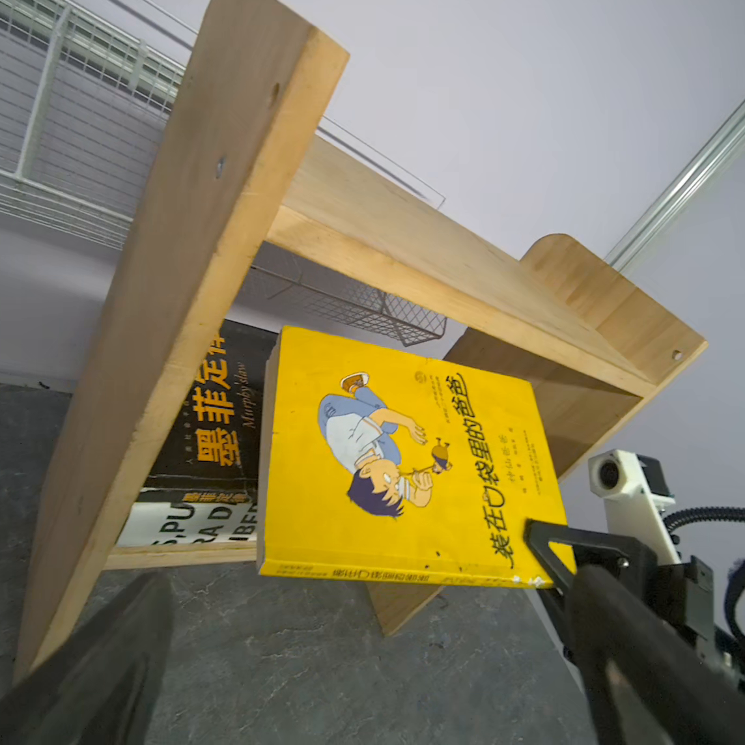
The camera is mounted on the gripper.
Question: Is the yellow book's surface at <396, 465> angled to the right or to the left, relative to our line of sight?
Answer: To the right.

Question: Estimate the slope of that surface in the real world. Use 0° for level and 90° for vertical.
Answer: 22°.

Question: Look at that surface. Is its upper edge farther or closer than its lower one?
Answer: Farther.

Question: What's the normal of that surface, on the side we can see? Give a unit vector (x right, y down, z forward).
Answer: (0.43, -0.50, -0.76)

